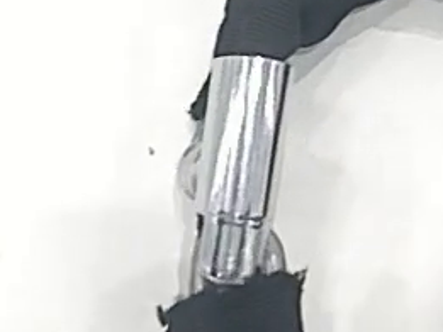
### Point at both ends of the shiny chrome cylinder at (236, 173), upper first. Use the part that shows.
(253, 56) and (219, 288)

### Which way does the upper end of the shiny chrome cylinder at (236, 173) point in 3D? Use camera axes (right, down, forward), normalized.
x=0.14, y=-0.96, z=0.24

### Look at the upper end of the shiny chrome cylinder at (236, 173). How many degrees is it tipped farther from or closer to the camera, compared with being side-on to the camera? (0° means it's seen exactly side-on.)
14 deg farther

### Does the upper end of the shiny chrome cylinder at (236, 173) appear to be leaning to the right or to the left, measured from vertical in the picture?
right

